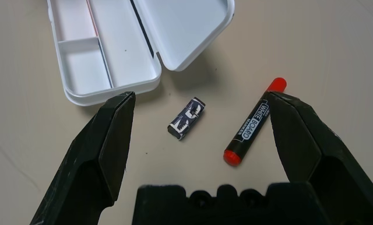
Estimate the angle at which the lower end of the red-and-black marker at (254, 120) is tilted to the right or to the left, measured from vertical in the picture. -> 30° to the left
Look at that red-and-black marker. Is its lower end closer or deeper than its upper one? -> closer
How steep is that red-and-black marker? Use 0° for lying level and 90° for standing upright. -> 2°
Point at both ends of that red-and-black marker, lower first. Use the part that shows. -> (229, 164) and (279, 76)
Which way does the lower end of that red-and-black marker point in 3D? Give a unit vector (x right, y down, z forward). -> x=-0.56, y=0.69, z=-0.46
